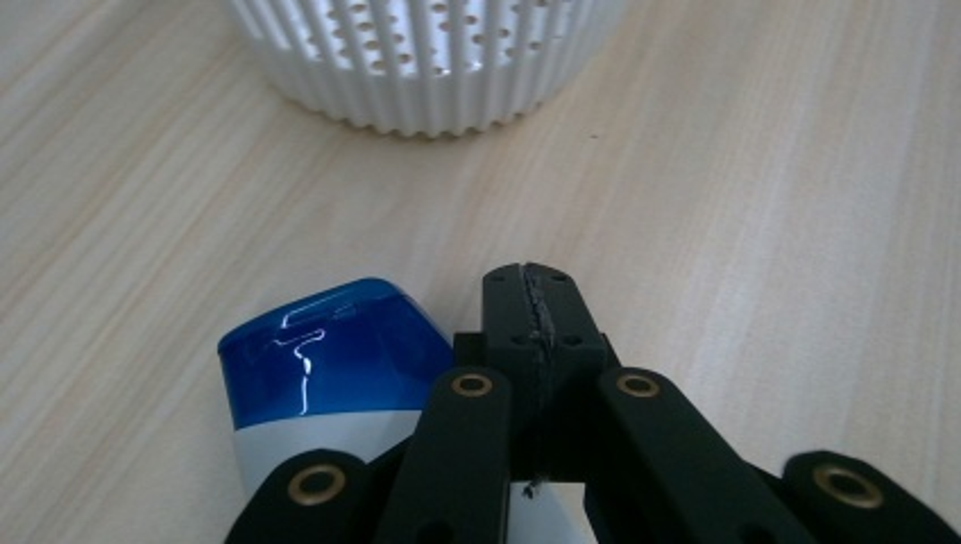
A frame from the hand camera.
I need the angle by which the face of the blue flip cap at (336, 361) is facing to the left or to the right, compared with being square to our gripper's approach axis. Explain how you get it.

Normal (right, down, forward): x=0.08, y=-0.28, z=-0.96
Fingers: x=0.00, y=-0.30, z=0.95
Result: 5° right

